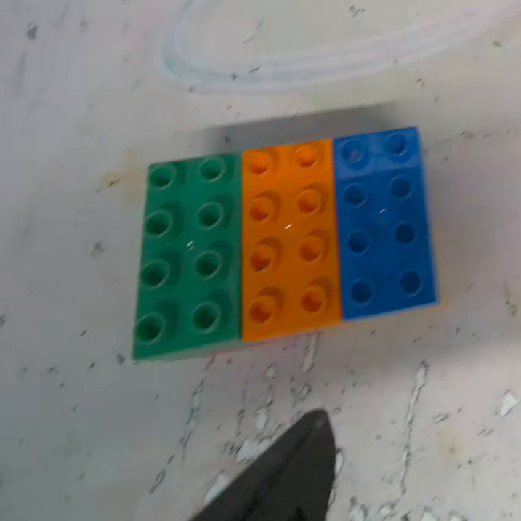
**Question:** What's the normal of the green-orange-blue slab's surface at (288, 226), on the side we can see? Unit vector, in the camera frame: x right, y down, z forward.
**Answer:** x=-0.40, y=-0.17, z=-0.90

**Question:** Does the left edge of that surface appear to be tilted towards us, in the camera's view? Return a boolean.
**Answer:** false

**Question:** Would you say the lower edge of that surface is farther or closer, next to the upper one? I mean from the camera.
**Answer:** closer

